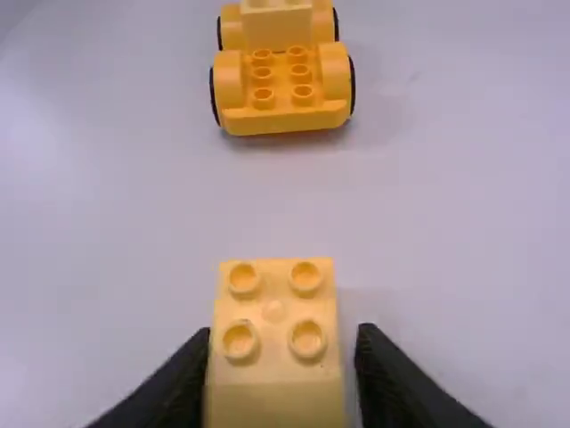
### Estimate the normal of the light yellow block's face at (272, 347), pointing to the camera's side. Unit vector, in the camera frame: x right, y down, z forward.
[0.01, -0.60, -0.80]

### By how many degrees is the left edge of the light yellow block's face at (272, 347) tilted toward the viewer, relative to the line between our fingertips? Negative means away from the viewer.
2

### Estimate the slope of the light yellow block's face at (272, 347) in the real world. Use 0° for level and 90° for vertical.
5°.

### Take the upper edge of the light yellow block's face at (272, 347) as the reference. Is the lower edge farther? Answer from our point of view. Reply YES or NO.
NO

